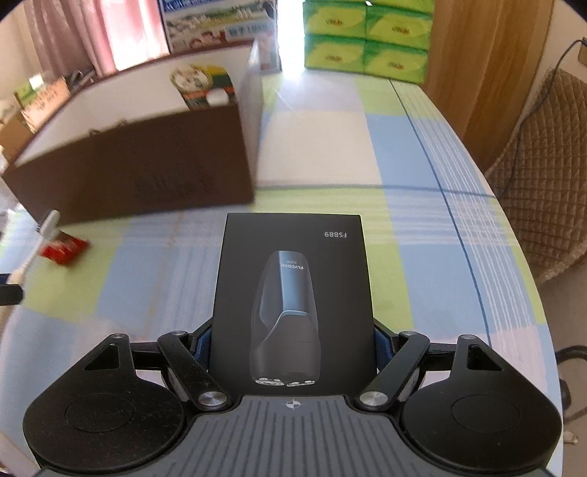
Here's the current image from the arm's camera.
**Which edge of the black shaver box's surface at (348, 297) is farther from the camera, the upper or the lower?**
upper

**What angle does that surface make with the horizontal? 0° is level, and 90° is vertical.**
5 degrees

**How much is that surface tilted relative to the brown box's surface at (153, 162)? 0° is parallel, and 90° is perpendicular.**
86 degrees

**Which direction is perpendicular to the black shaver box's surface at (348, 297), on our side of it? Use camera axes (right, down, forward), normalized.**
[0.00, -0.51, -0.86]

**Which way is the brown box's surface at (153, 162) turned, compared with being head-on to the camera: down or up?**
down

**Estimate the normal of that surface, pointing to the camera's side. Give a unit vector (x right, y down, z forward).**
[0.04, 0.82, -0.57]

